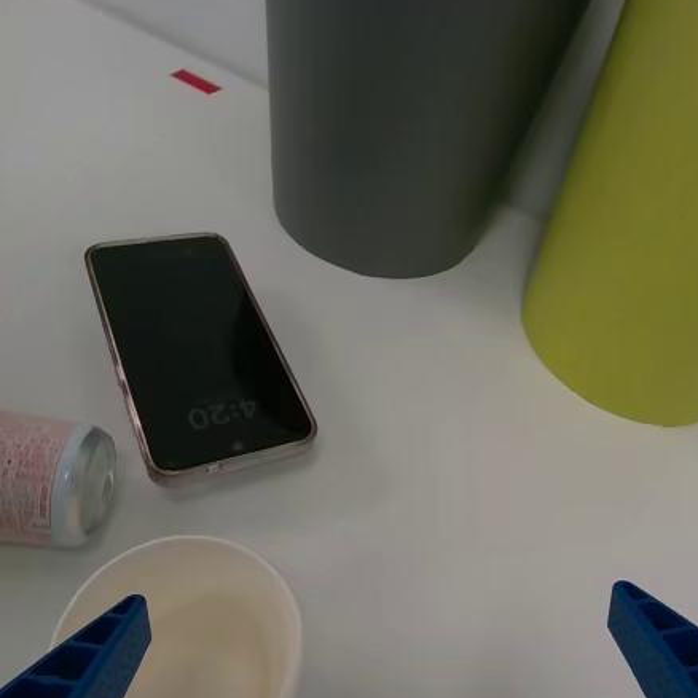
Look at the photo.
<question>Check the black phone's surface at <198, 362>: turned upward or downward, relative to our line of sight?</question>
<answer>up</answer>
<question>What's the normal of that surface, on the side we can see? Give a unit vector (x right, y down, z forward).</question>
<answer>x=0.15, y=-0.69, z=-0.71</answer>
